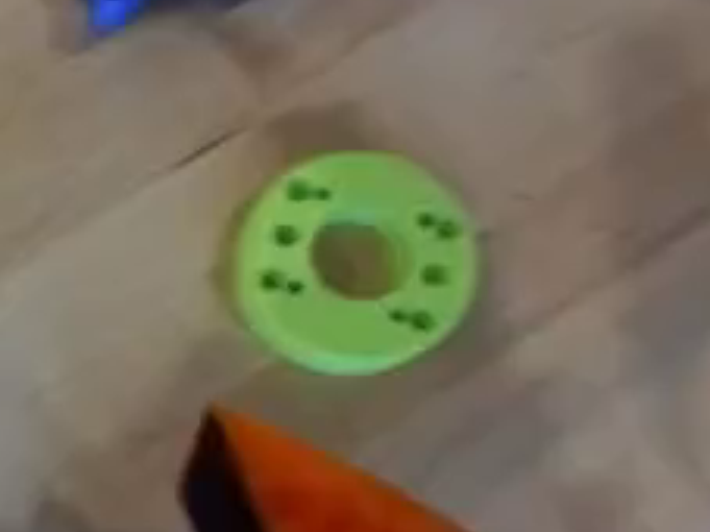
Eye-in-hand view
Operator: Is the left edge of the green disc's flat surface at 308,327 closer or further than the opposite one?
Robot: Closer
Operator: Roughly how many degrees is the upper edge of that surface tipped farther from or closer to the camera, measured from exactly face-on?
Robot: 19 degrees farther from the camera
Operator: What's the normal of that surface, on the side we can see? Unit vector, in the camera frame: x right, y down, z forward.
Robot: [0.33, -0.36, -0.88]
